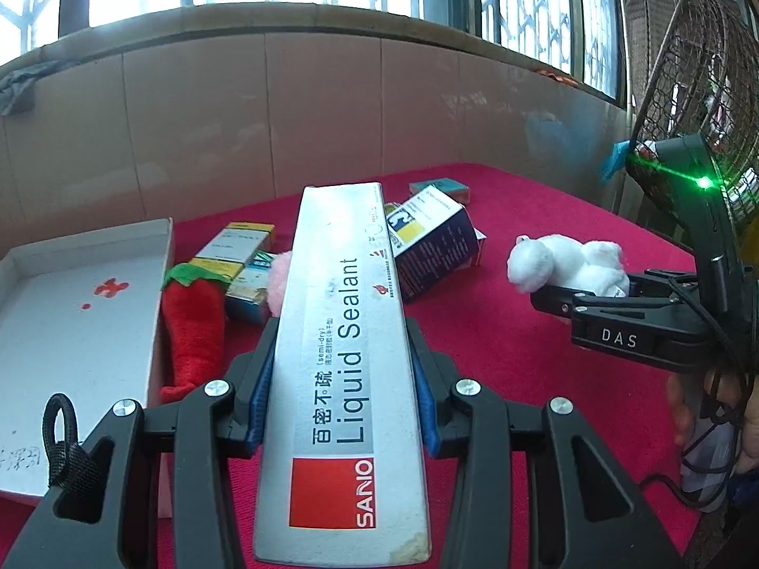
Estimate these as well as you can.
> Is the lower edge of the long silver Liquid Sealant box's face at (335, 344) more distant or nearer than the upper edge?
nearer
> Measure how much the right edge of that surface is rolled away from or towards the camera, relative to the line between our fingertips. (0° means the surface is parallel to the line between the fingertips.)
5° towards the camera
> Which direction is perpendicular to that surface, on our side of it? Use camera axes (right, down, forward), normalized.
(0.01, -0.69, -0.72)
